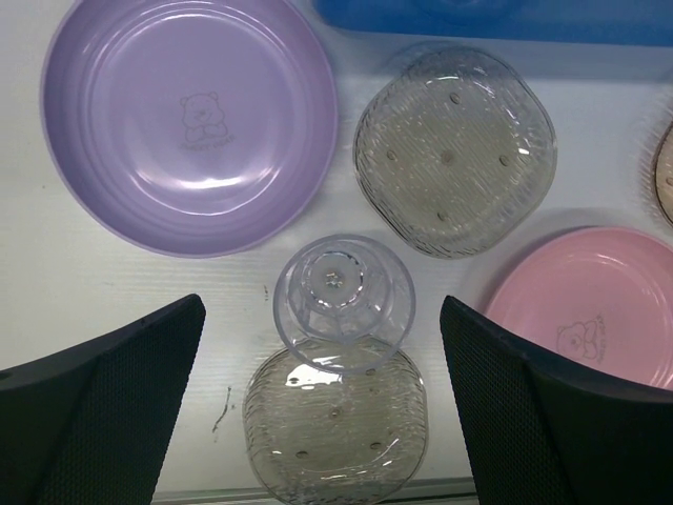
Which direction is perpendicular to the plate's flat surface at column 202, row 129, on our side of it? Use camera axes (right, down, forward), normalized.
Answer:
(0.09, 0.12, -0.99)
